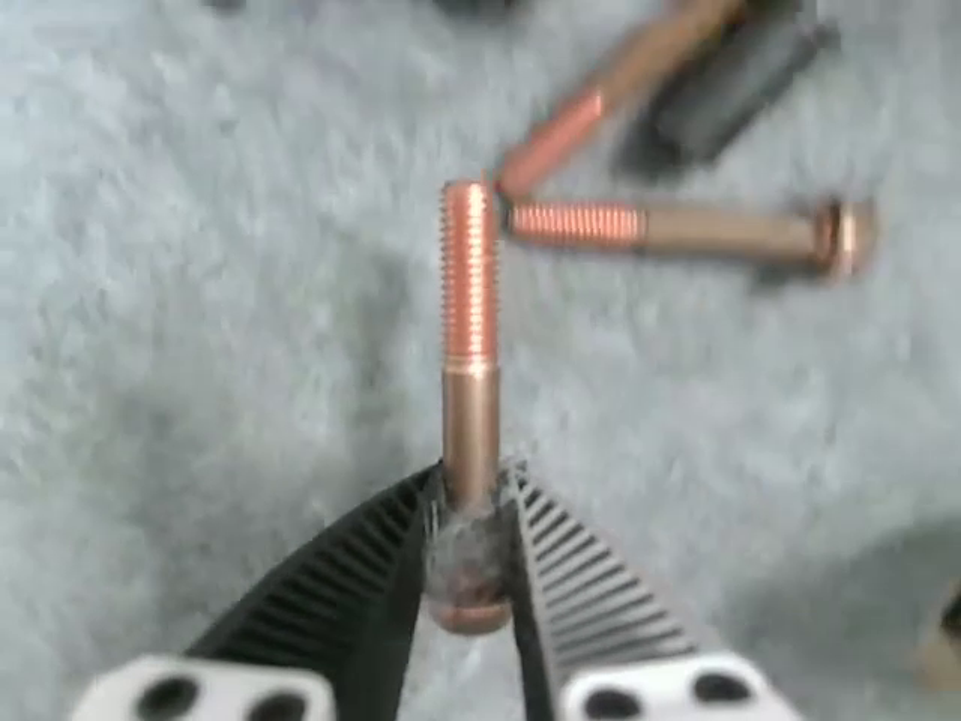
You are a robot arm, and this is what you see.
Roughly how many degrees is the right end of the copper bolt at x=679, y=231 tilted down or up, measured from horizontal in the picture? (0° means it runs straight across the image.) Down by 4 deg.
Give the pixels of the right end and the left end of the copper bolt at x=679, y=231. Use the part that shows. x=875, y=244 and x=509, y=219
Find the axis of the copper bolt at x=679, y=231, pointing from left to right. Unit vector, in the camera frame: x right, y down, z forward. [0.99, 0.09, -0.09]
